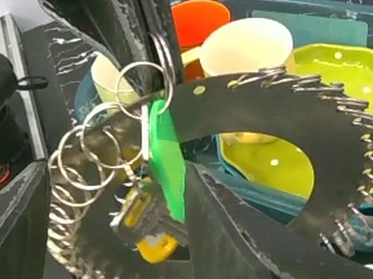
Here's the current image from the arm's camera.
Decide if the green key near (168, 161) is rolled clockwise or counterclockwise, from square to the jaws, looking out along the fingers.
Counterclockwise.

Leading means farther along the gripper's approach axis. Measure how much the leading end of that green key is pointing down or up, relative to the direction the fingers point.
47 degrees up.

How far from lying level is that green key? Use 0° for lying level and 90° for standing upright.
52 degrees.

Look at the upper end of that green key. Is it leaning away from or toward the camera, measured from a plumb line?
Away.

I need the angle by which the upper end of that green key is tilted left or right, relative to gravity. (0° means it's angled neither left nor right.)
6 degrees right.

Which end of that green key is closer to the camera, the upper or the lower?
Upper.

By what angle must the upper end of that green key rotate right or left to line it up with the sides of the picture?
Turn it 13 degrees right.

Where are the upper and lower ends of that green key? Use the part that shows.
(154, 101) and (182, 222)

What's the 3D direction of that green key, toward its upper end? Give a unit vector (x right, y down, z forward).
(-0.21, -0.96, -0.20)

